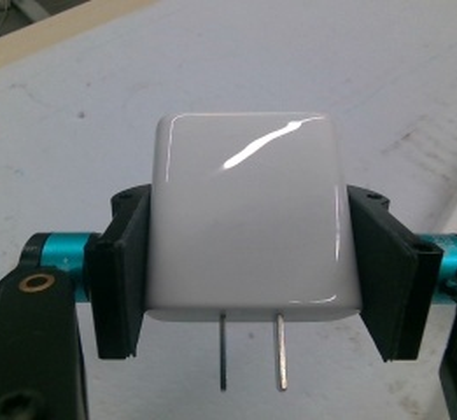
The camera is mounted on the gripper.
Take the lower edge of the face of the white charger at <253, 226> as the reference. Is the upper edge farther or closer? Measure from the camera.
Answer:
Farther
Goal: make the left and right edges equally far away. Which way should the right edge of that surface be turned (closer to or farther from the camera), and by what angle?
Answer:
Turn it 5 deg closer to the camera
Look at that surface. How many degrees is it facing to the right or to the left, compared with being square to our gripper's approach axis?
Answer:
1 deg left
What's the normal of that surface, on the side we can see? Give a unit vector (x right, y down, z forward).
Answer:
[0.03, -0.37, -0.93]
